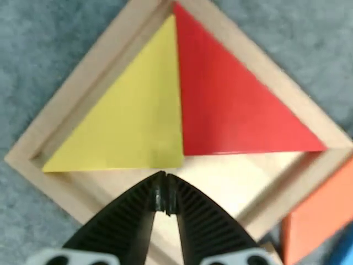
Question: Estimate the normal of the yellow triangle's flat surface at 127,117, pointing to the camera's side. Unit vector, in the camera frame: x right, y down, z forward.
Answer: (-0.04, 0.18, -0.98)

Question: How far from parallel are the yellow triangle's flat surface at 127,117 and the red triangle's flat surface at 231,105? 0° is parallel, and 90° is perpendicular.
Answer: 1 degree

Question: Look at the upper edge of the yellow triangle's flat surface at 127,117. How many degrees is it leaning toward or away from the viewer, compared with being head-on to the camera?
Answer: Toward the viewer by 7 degrees

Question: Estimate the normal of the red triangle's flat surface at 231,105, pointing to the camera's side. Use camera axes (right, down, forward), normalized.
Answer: (-0.02, 0.17, -0.99)

